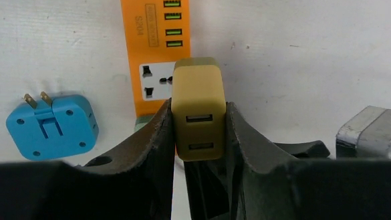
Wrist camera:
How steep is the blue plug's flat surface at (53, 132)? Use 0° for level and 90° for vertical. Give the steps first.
Normal (right, down, forward): [0.11, 0.55, -0.83]
Up: [0.11, 0.55, -0.83]
Result: 0°
